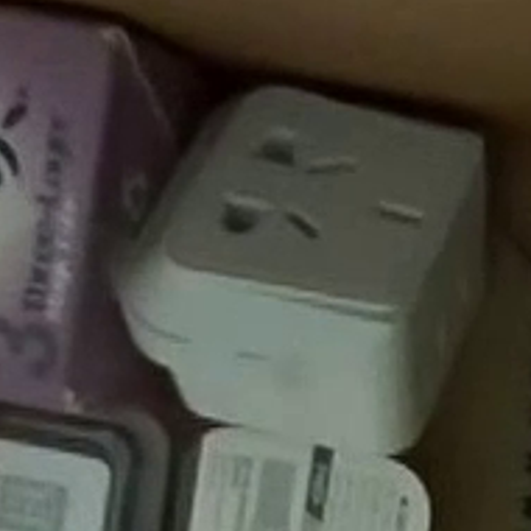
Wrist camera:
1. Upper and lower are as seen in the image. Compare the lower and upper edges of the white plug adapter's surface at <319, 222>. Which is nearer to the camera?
lower
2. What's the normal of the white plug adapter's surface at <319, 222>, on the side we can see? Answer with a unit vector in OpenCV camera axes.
(-0.05, -0.69, -0.73)
